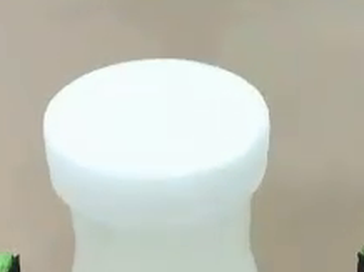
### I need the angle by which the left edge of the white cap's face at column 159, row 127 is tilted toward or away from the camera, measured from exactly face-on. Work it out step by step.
Normal (right, down, forward): x=-0.04, y=-0.82, z=-0.57
Result: away by 7 degrees

